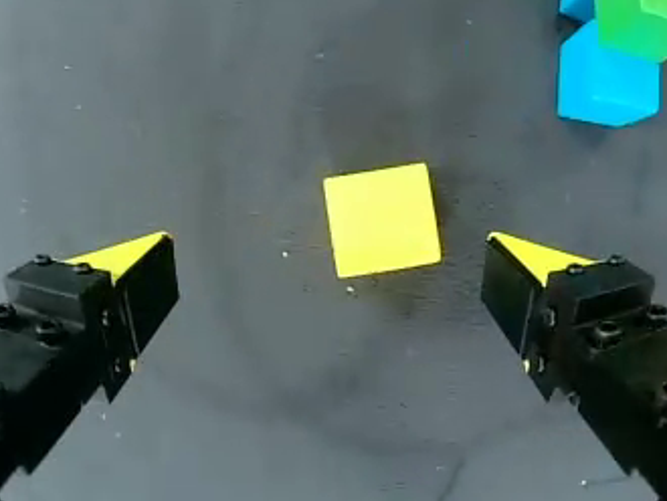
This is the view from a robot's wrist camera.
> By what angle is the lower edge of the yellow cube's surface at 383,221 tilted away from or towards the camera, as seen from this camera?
3° away
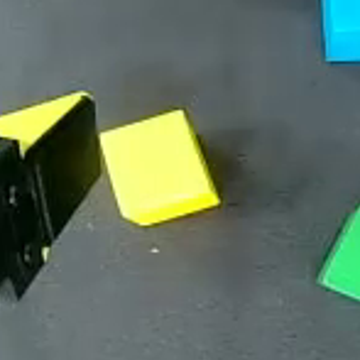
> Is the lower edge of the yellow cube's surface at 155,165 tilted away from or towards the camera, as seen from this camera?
Towards
